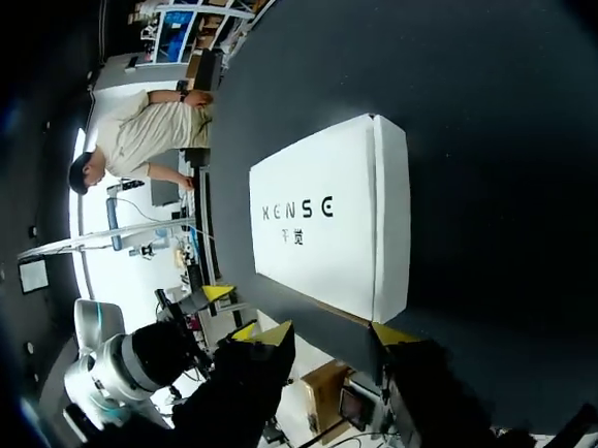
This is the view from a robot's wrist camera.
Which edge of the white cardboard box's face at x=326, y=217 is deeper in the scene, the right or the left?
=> left
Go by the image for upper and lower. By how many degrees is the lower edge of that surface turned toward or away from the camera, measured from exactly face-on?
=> away by 6 degrees
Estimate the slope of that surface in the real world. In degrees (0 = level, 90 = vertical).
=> 1 degree
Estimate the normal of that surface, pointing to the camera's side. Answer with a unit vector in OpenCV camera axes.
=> [-0.83, 0.09, -0.55]
